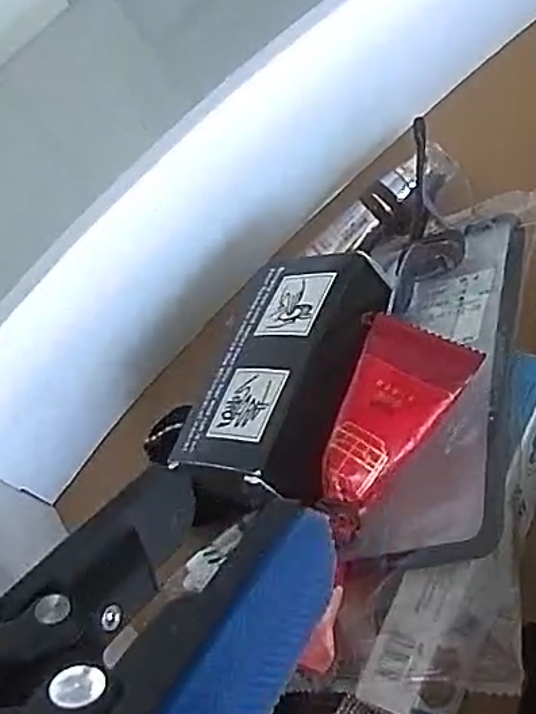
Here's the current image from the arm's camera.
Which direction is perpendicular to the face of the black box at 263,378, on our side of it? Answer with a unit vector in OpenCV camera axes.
[-0.62, -0.55, -0.56]

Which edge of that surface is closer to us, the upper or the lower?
The lower edge

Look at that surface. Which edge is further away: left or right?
The left edge

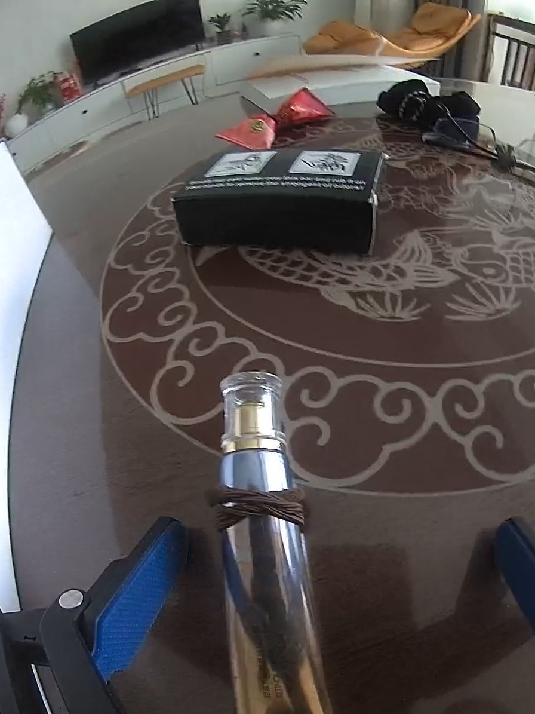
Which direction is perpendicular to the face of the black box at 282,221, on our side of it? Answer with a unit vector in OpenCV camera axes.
[-0.28, 0.79, -0.54]

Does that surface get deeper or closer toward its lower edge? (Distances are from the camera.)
Deeper

